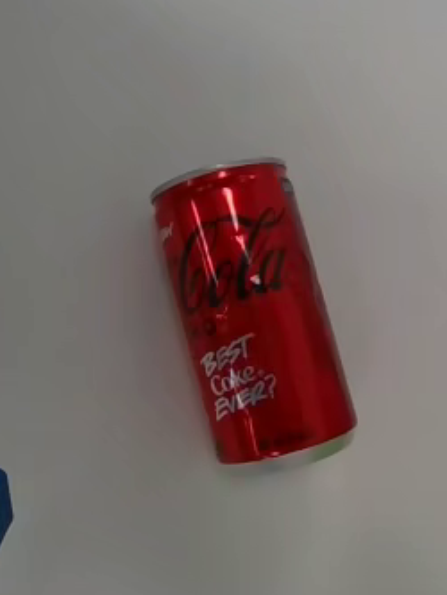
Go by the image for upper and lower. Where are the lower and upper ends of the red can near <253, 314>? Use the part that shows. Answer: <289, 466> and <218, 165>
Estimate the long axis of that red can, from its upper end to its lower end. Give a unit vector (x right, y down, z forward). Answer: [0.22, 0.97, -0.10]
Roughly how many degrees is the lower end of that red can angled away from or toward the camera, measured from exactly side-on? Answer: 4 degrees toward
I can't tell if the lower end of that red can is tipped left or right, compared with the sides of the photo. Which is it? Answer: right
